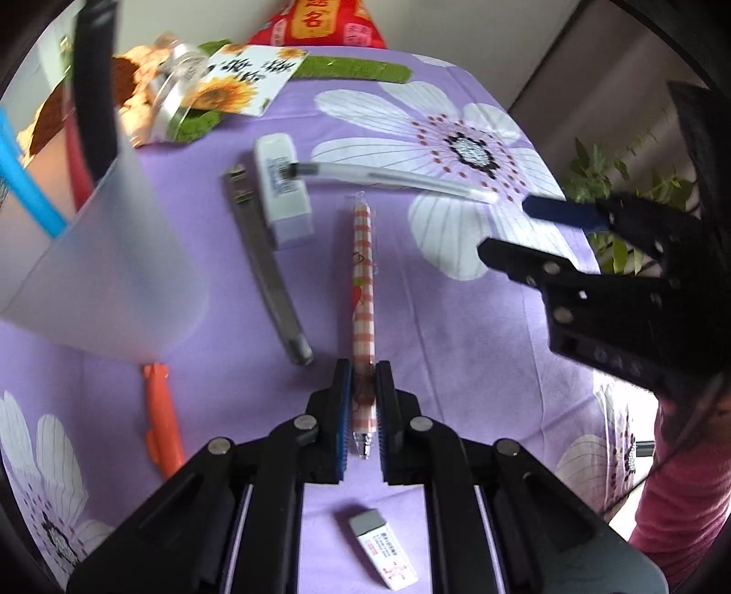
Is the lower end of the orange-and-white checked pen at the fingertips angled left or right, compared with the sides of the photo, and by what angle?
Right by 1°.
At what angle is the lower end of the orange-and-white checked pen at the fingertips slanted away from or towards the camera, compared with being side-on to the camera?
Towards by 15°.
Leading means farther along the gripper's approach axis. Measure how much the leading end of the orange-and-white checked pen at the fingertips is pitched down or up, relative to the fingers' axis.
Up by 56°.
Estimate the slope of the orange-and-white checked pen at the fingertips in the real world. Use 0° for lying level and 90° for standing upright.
0°.
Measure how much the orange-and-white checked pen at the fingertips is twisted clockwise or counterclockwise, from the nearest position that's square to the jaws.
Counterclockwise by 1°.
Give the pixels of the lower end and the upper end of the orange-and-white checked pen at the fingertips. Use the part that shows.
(365, 458) and (362, 203)
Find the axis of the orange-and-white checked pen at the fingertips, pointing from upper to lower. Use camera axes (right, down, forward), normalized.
[0.01, 0.94, -0.33]
